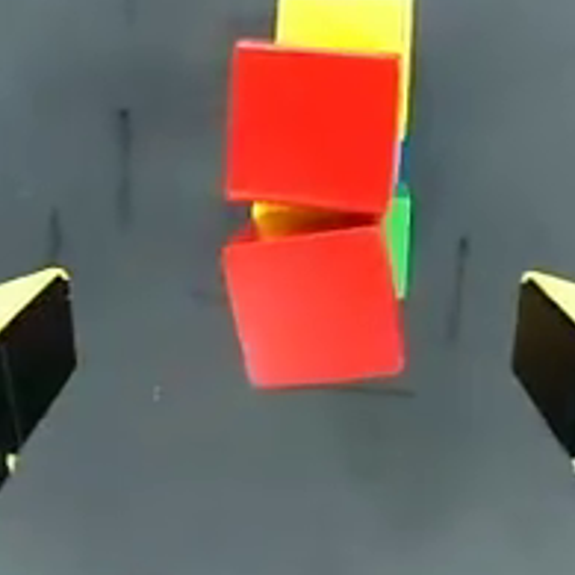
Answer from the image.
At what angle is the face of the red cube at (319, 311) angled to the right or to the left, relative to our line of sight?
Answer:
4° left.
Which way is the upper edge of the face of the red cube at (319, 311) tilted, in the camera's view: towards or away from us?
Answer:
Towards.
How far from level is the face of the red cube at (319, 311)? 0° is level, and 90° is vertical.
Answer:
1°.
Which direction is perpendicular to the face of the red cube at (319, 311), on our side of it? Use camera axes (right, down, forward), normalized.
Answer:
[-0.12, 0.35, -0.93]
